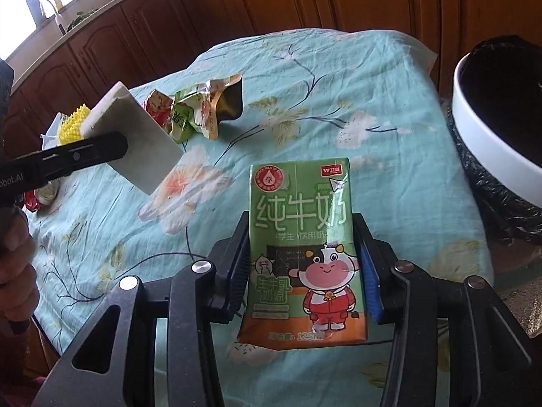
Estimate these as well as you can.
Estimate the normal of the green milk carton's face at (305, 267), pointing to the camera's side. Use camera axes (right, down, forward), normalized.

[-0.22, -0.43, -0.88]

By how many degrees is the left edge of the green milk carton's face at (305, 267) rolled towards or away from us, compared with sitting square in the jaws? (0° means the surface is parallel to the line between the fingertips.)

Away by 8°.

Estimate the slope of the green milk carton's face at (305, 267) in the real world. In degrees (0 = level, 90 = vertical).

10°.

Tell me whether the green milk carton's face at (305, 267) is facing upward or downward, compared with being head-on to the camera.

Up.

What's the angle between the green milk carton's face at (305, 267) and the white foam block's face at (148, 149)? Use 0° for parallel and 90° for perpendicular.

82°.

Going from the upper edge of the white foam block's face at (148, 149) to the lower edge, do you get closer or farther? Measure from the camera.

Farther.

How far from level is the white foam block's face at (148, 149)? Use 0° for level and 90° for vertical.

88°.

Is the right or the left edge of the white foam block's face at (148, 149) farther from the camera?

Right.

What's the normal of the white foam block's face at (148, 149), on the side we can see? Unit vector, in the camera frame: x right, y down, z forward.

[0.60, 0.55, -0.58]

